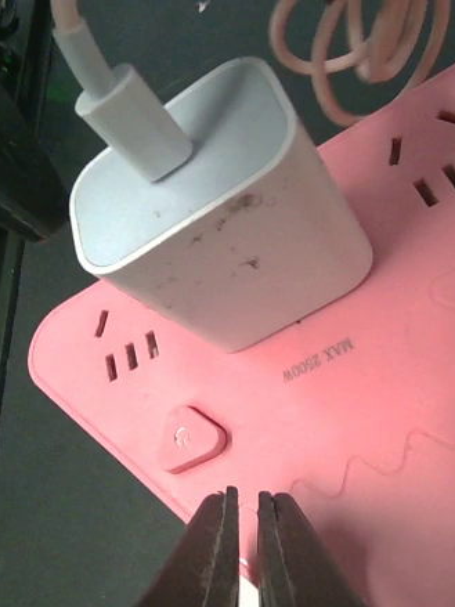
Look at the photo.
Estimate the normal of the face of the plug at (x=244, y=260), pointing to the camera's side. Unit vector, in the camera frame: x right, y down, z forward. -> (0.28, 0.77, -0.57)
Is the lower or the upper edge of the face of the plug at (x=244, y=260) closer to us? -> Upper
